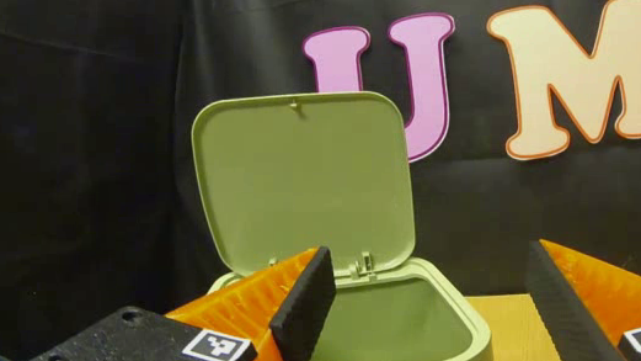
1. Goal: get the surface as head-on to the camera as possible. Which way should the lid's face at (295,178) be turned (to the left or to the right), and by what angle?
0 deg
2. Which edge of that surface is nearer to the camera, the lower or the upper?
Upper
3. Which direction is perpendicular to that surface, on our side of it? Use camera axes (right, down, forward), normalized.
(0.06, 0.30, -0.95)
